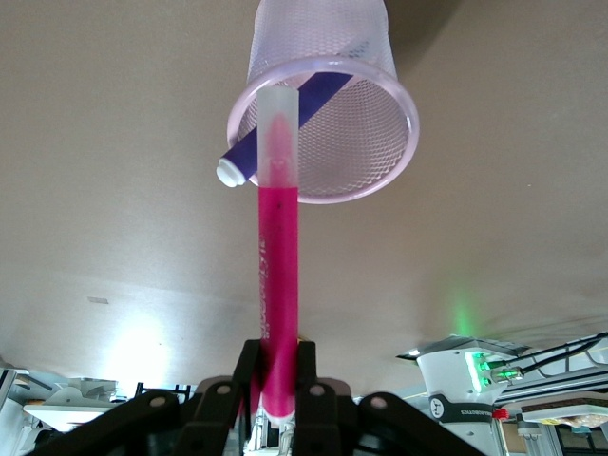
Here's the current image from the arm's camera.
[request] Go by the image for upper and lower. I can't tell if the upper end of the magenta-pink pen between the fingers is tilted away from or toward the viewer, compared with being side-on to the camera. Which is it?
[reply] Toward.
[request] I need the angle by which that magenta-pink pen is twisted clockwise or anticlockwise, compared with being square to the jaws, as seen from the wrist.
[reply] 1 degree clockwise.
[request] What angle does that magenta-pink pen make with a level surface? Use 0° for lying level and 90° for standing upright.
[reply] 49 degrees.
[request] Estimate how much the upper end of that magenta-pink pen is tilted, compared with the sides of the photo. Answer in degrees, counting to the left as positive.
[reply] 0
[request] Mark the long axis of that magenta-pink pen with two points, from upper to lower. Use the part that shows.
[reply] (278, 86) and (280, 423)
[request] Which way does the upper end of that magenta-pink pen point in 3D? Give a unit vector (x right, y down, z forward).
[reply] (0.00, -0.99, -0.13)
